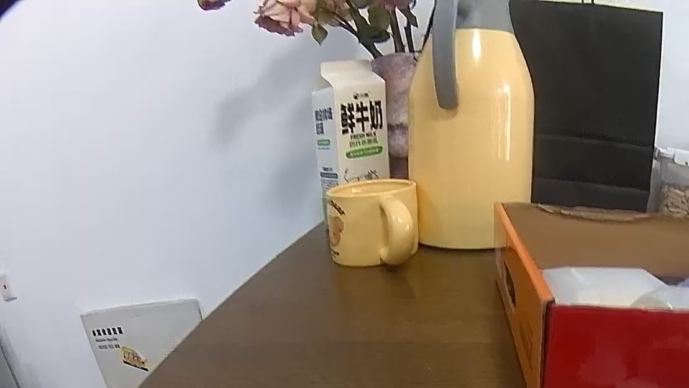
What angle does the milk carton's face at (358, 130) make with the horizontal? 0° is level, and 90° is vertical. 89 degrees
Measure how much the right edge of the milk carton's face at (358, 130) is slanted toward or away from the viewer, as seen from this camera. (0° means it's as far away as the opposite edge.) 26 degrees away from the viewer
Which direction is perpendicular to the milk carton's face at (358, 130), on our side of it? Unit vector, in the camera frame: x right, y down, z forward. [0.42, 0.08, -0.90]
